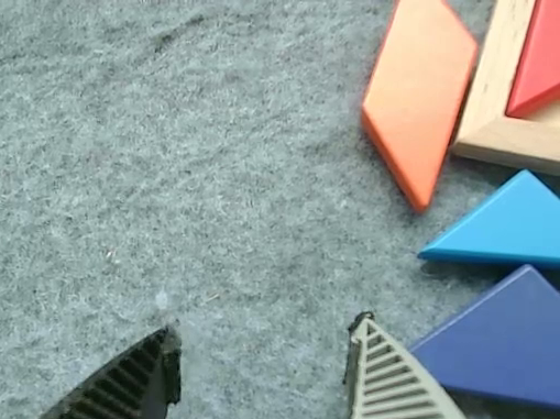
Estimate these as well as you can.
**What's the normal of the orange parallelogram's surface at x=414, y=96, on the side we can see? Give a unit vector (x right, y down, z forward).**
x=-0.10, y=-0.29, z=-0.95

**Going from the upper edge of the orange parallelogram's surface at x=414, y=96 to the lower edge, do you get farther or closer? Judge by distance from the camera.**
closer

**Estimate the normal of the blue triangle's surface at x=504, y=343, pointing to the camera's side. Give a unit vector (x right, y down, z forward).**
x=-0.13, y=-0.31, z=-0.94

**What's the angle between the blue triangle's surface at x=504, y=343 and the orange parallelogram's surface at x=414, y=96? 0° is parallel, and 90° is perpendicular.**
2°

